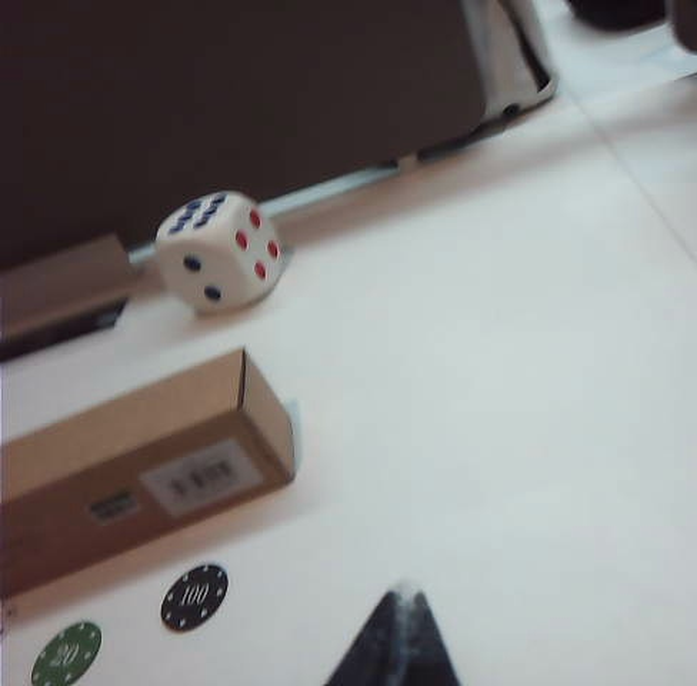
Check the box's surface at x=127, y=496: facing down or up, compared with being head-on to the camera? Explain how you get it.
Normal (right, down, forward): [0.07, 0.51, -0.86]
Result: Down
